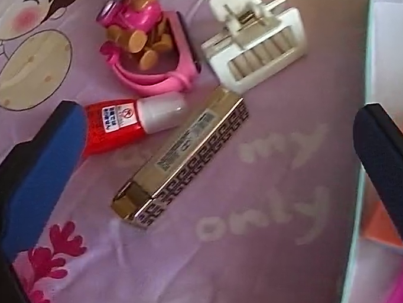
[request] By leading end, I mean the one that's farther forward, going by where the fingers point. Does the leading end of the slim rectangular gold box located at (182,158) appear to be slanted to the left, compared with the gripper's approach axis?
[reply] nope
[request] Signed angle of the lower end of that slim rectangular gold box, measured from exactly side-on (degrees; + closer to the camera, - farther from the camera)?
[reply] 3
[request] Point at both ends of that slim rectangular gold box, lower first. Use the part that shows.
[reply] (124,220) and (238,94)
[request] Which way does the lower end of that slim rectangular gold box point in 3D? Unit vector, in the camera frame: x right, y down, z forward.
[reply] [-0.65, 0.75, -0.10]
